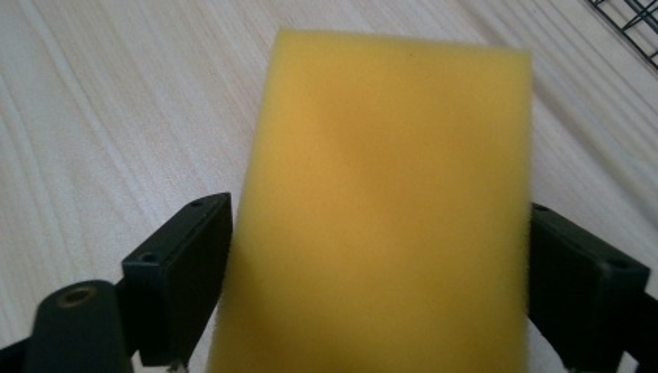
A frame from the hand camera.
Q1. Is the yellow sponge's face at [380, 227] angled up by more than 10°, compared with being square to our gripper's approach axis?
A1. yep

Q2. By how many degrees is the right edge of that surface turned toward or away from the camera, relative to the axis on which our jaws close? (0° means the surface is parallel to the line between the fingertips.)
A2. 3° toward

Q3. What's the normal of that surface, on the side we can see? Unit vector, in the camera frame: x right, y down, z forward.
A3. x=-0.05, y=-0.21, z=-0.98

